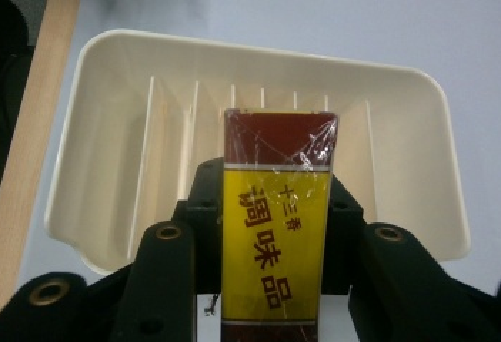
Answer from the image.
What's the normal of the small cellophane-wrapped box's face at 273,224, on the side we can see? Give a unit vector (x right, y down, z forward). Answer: [0.04, 0.10, -0.99]
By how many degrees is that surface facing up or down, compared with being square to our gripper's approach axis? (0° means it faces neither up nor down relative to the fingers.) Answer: Up by 12 degrees.
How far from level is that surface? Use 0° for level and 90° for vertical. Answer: 23 degrees.
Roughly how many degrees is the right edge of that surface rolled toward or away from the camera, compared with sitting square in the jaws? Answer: Toward by 2 degrees.
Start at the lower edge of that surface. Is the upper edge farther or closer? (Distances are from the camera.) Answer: Closer.
